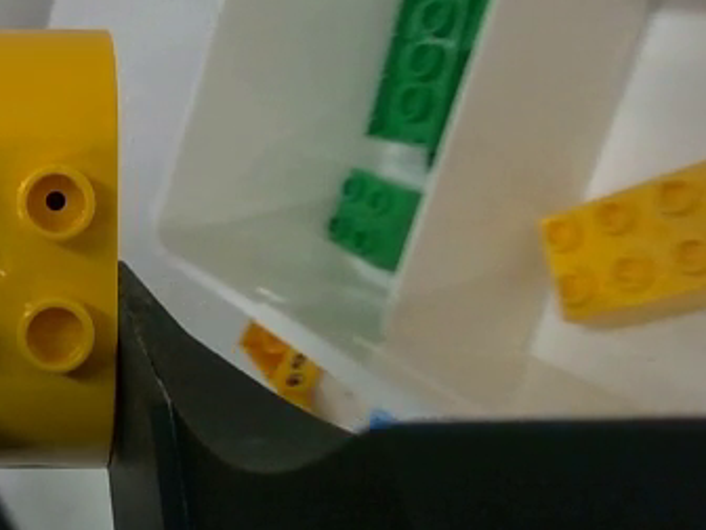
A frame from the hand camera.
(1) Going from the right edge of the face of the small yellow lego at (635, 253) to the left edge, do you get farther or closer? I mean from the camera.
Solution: farther
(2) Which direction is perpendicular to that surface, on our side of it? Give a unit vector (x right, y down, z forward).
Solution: [-0.79, -0.10, -0.61]
